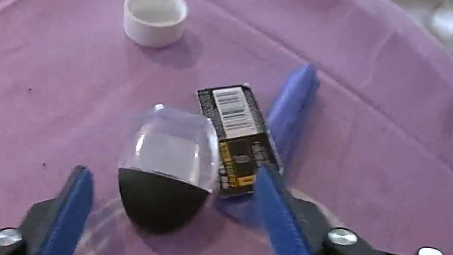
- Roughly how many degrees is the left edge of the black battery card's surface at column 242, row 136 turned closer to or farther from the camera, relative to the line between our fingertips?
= 2 degrees closer to the camera
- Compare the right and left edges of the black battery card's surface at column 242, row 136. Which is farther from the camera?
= the right edge
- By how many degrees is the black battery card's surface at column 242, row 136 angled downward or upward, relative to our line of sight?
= 35 degrees upward
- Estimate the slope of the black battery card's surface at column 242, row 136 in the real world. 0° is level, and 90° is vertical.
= 7 degrees
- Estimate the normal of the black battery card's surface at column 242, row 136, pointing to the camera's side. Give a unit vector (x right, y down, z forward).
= [0.19, -0.59, -0.79]
